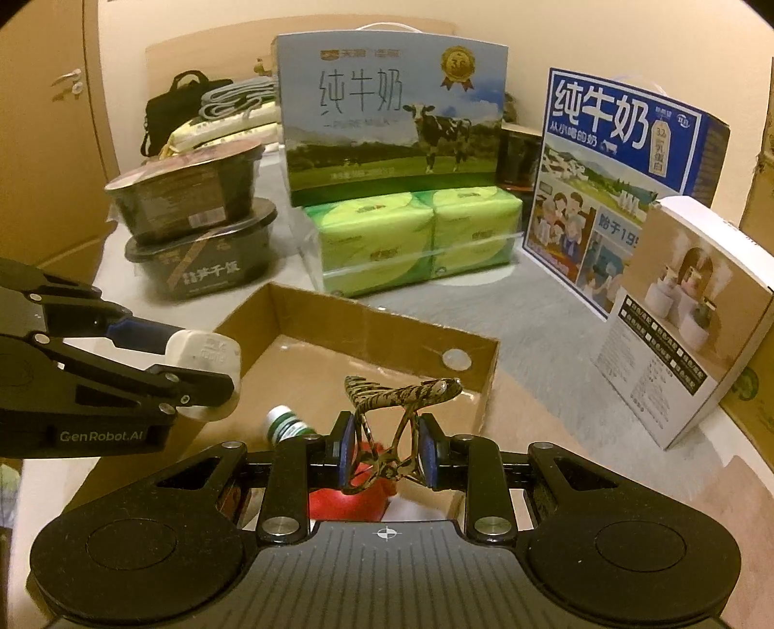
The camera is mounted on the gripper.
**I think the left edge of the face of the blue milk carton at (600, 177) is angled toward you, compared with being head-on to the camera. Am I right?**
No

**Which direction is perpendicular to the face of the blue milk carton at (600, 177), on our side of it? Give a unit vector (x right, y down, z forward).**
x=-0.93, y=0.23, z=-0.29

